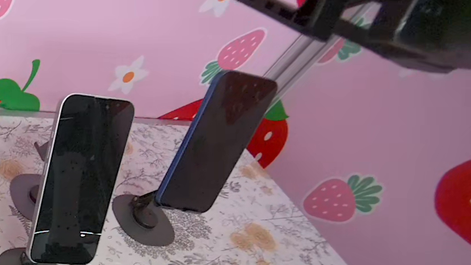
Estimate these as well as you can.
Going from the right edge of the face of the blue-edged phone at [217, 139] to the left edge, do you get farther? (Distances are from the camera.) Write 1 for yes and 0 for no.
0
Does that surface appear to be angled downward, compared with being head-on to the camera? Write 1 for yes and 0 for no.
1
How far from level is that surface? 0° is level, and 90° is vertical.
66°
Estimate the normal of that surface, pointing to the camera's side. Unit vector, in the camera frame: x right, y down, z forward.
x=0.62, y=0.32, z=-0.72
